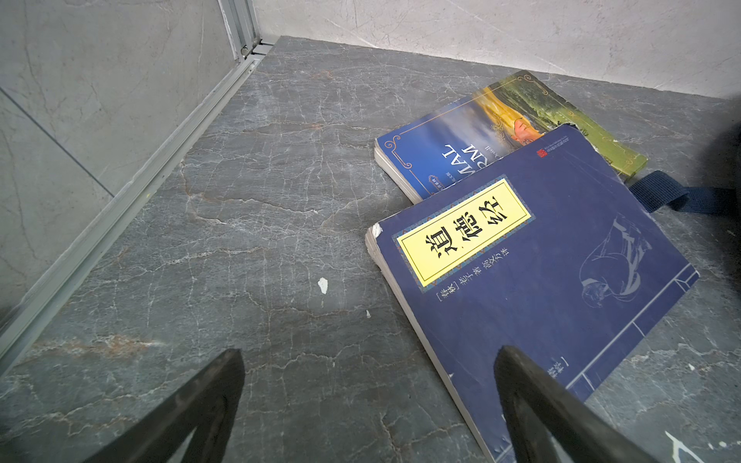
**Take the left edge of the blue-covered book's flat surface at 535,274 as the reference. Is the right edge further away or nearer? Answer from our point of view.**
further away

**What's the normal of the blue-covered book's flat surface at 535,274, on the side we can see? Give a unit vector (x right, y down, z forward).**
[0.13, -0.36, -0.92]

